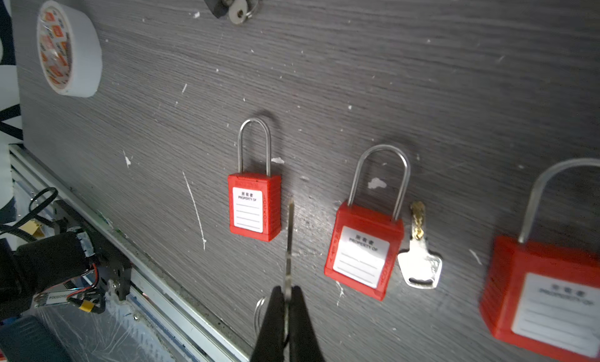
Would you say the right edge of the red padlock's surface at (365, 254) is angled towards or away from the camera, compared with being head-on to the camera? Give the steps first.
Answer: Normal (right, down, forward): (-0.39, 0.18, -0.90)
Result: Towards the camera
